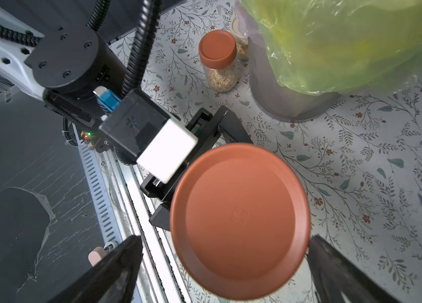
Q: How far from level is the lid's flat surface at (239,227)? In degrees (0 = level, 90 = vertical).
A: 10°
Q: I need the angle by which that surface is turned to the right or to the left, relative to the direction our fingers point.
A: 3° to the left
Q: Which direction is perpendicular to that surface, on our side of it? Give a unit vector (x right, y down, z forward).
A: x=-0.14, y=-0.13, z=-0.98
